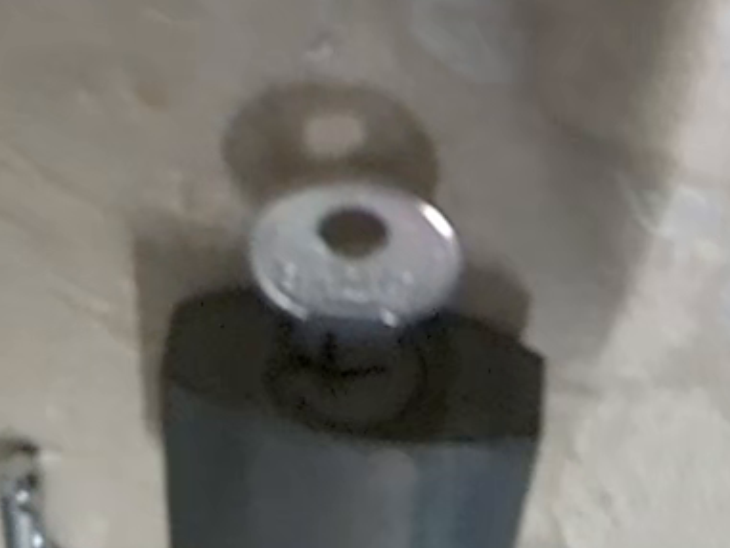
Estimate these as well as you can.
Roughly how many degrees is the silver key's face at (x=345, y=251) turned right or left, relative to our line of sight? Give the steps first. Normal (right, down, forward): [0.05, 0.68, -0.73]
Result: Right by 3 degrees.
